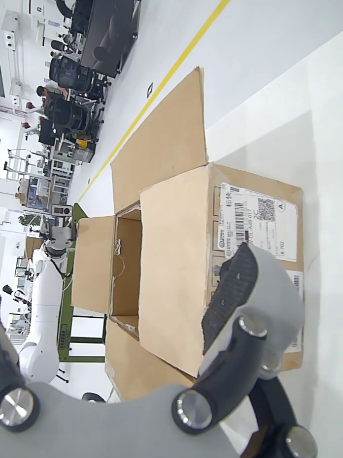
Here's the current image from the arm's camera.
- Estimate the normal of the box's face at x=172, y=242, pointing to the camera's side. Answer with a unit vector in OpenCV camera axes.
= x=-0.78, y=-0.10, z=-0.61
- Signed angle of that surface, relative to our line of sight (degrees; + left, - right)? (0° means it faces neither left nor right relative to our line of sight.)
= 51
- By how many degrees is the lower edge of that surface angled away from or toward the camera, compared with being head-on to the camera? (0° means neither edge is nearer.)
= 7° toward the camera
